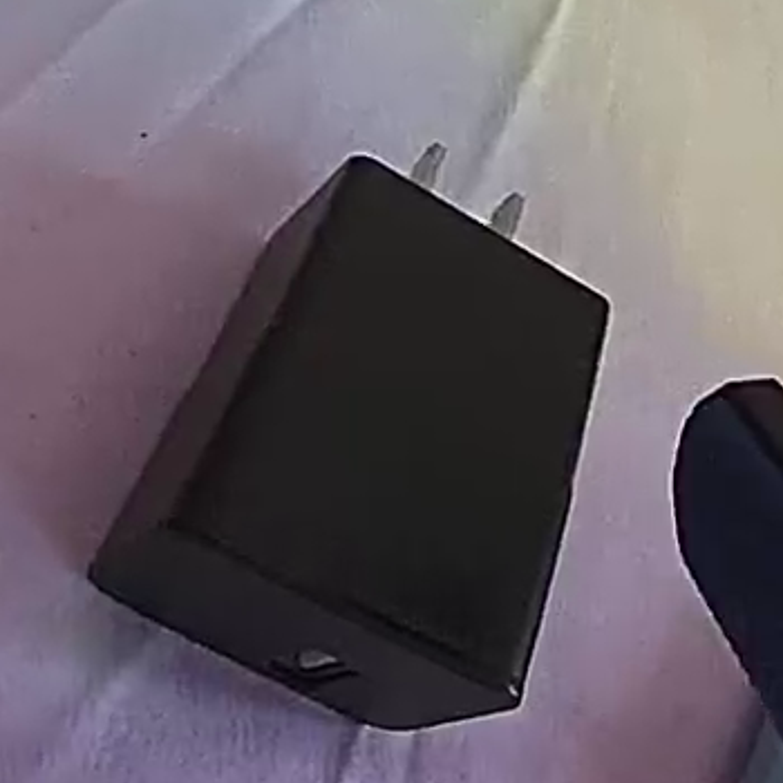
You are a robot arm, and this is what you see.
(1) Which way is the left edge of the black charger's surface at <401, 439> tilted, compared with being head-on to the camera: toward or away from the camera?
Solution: toward the camera
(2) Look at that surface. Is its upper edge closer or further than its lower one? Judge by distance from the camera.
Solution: further
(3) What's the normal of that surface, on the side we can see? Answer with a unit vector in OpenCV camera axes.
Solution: x=0.46, y=-0.35, z=-0.82
